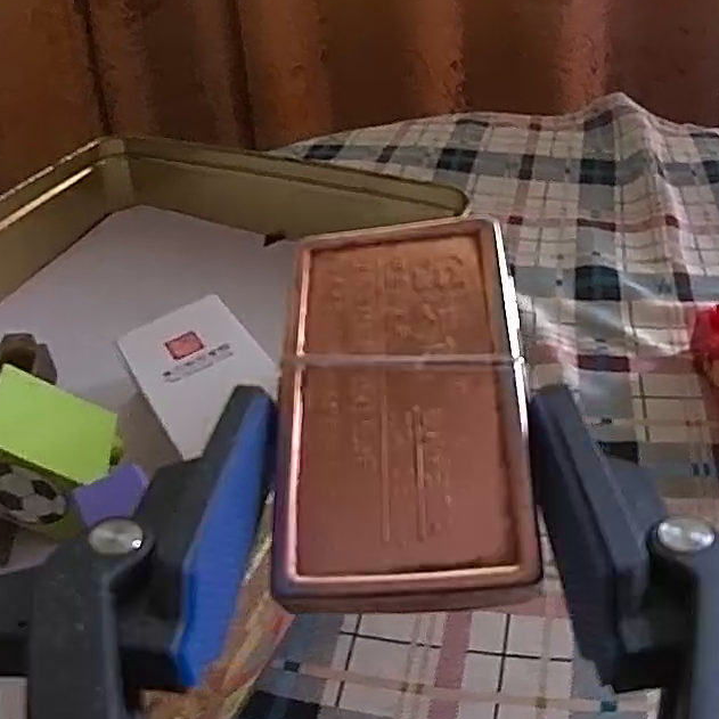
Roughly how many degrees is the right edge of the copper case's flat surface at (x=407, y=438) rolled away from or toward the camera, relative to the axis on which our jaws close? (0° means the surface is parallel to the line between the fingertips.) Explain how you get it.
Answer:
Normal (right, down, forward): [-0.18, -0.52, -0.84]
Line between the fingertips: [1.00, 0.01, -0.04]
Result: 8° toward
